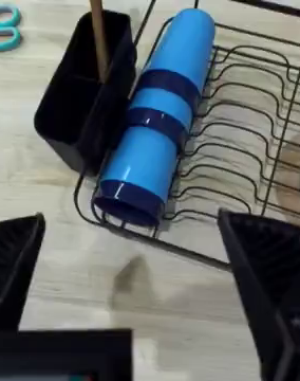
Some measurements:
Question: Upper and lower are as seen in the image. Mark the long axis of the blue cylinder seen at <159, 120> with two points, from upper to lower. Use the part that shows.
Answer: <199, 9> and <122, 220>

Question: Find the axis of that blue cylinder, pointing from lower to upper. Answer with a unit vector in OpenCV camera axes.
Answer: (0.32, -0.90, 0.30)

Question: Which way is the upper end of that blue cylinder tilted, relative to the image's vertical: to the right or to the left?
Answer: Right.

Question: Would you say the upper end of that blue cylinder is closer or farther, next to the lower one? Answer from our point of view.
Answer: Farther.

